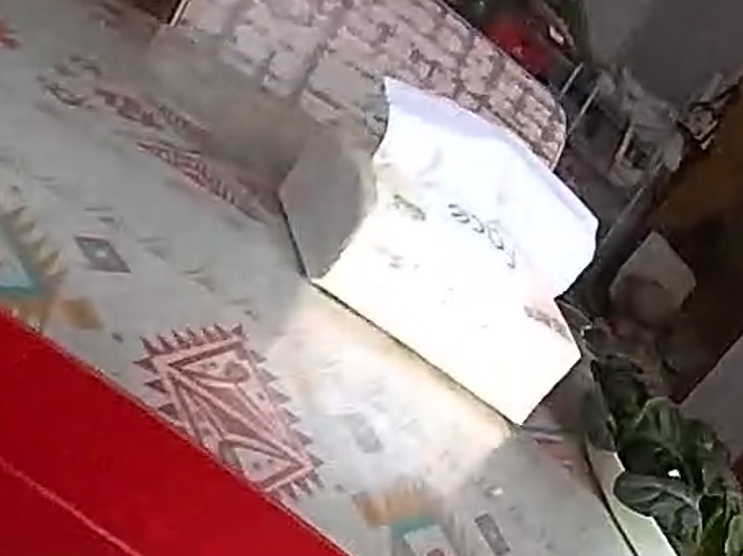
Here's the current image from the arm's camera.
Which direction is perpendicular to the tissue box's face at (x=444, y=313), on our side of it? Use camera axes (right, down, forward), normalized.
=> [0.25, 0.50, -0.83]
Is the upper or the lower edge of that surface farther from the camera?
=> Lower
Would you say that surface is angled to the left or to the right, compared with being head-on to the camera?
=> Right
